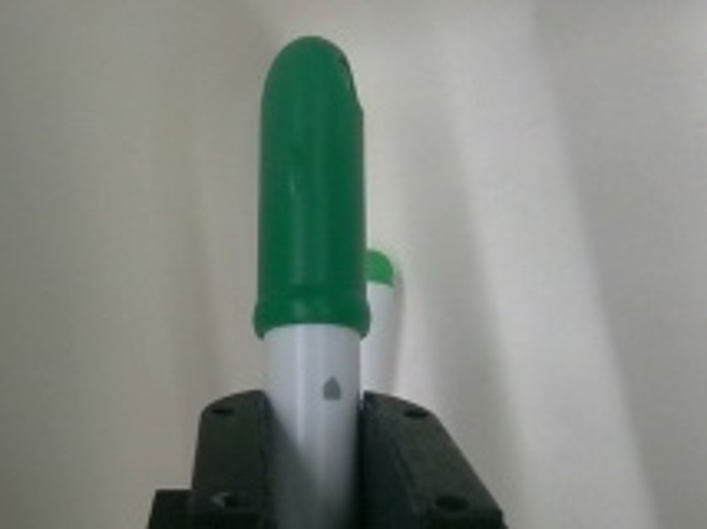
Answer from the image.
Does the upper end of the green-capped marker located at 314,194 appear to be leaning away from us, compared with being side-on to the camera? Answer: Yep.
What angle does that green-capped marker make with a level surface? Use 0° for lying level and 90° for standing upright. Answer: 5°.
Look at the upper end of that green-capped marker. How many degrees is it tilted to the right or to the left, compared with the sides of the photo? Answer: 0°.
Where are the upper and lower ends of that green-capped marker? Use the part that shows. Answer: 315,38 and 313,335
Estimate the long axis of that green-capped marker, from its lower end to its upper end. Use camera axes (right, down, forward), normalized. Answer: [-0.01, -0.95, 0.32]
